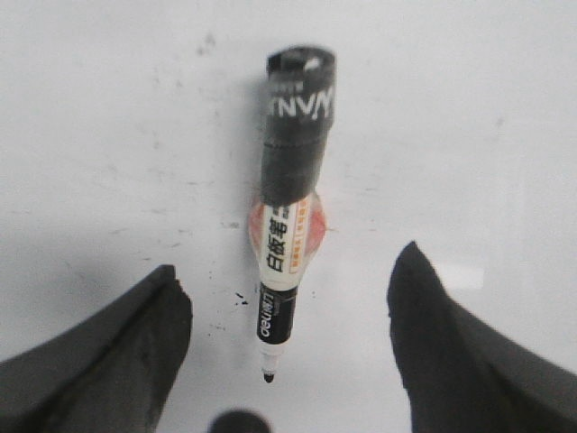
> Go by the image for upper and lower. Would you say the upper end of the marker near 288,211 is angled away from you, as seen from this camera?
No
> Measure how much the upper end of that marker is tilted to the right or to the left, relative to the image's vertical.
Right by 6°
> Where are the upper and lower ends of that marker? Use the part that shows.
306,46 and 269,382
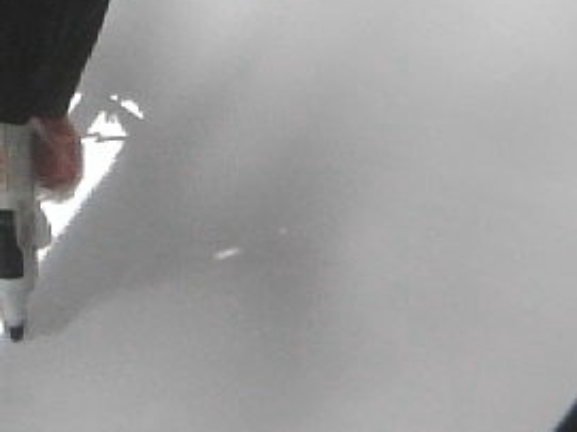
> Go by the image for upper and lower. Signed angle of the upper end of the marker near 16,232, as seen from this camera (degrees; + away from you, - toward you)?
-38
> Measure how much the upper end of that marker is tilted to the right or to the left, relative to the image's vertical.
0°
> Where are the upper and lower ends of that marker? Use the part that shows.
17,124 and 16,341
